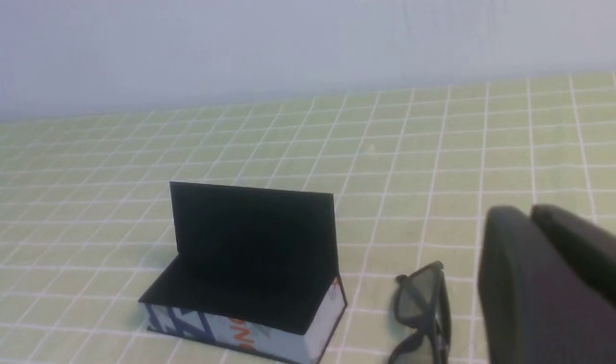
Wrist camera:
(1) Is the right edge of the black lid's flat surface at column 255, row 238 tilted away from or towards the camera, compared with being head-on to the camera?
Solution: towards
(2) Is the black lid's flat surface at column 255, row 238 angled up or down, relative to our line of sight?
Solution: down
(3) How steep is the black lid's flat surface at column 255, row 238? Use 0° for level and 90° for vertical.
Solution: 68°
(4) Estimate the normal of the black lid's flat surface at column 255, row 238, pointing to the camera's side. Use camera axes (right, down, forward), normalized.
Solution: [-0.43, 0.25, -0.87]
